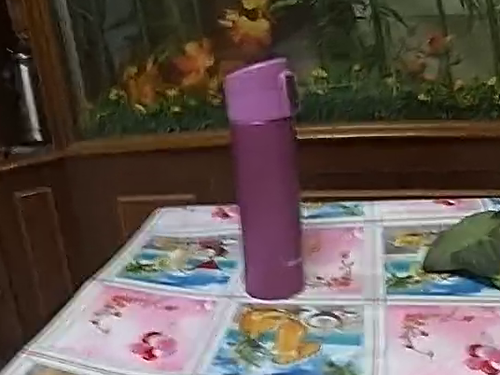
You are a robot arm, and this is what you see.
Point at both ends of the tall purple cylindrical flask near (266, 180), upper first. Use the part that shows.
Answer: (253, 61) and (272, 299)
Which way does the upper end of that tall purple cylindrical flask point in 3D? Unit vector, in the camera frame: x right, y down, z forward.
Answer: (-0.08, -0.95, -0.30)
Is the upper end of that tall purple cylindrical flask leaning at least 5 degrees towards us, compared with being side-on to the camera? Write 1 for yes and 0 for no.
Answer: 1
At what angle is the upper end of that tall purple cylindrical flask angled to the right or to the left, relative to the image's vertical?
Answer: 5 degrees to the left
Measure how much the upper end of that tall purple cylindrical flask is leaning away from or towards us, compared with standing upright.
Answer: 2 degrees towards us
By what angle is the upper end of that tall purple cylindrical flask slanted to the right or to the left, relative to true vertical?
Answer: 2 degrees to the left
